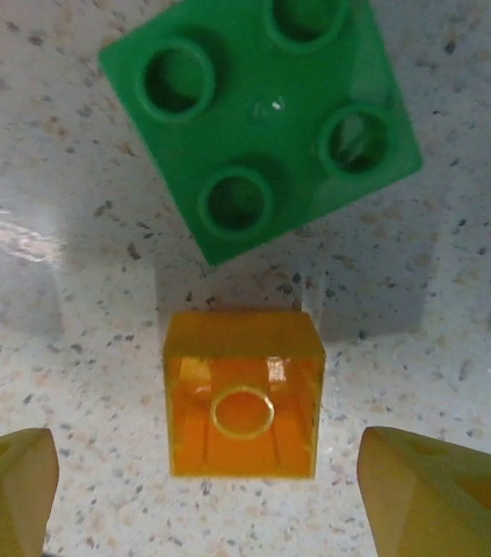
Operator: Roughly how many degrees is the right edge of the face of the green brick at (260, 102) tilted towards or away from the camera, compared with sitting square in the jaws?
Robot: 3° towards
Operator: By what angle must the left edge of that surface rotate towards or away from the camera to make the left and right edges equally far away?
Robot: Turn it 4° away from the camera
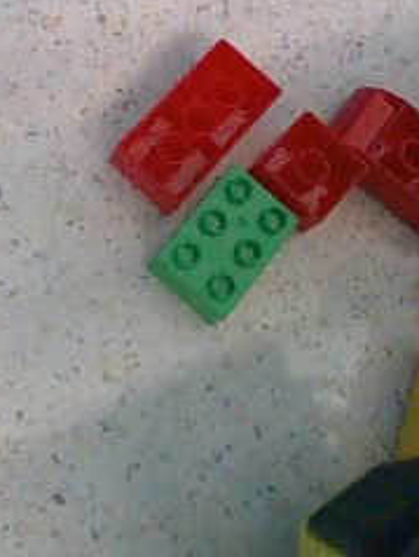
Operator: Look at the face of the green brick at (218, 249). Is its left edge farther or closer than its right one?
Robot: Closer
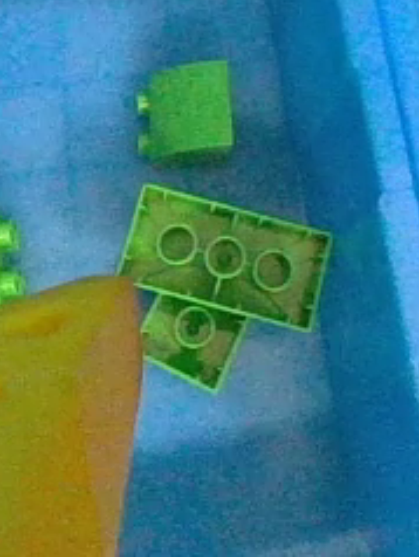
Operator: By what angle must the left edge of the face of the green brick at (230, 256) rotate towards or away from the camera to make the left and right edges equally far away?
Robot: Turn it 5° towards the camera
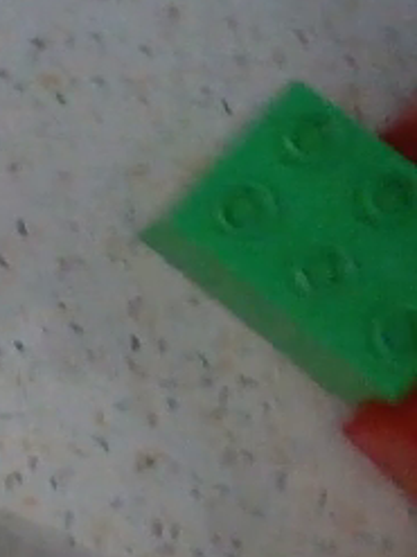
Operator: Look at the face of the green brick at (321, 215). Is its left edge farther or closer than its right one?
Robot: Closer
